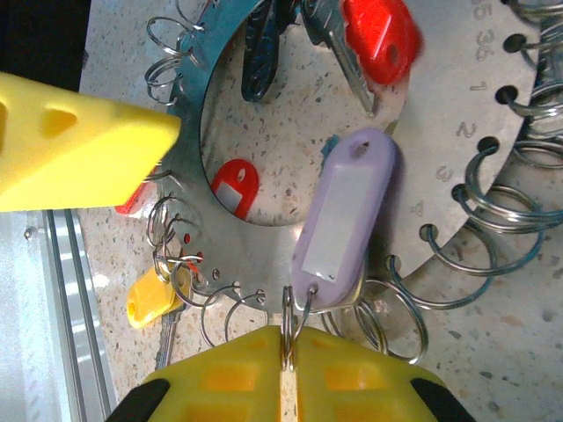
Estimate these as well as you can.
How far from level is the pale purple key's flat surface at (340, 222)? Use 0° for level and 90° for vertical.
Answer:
6°.
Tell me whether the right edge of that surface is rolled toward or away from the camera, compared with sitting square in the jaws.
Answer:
Toward.
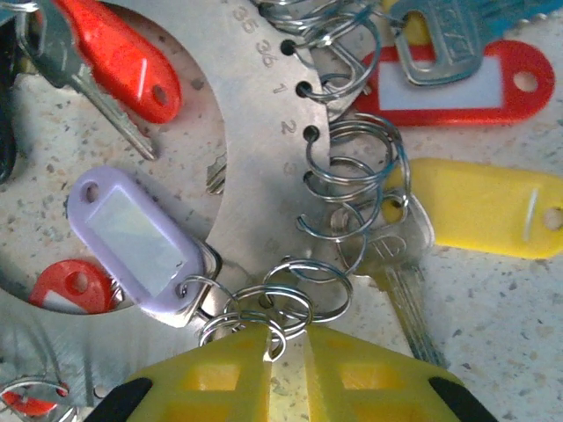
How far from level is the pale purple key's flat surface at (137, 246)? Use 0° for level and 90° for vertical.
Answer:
4°.
